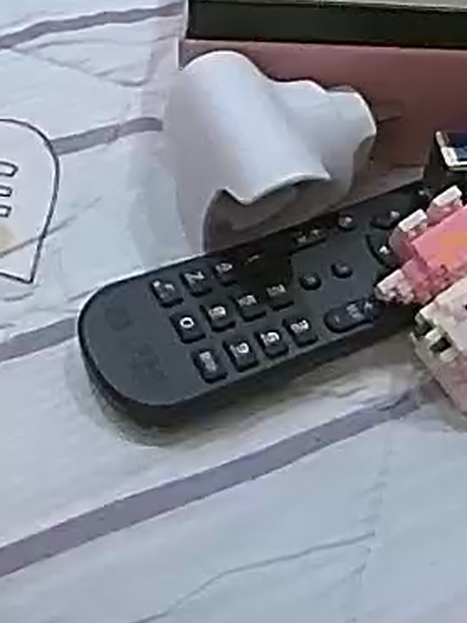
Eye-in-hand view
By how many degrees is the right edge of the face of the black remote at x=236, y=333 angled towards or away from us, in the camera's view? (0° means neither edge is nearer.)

5° away.

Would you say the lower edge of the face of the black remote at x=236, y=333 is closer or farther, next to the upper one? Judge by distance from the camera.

Closer.

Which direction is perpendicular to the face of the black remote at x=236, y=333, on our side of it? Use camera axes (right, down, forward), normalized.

(0.07, -0.61, -0.79)

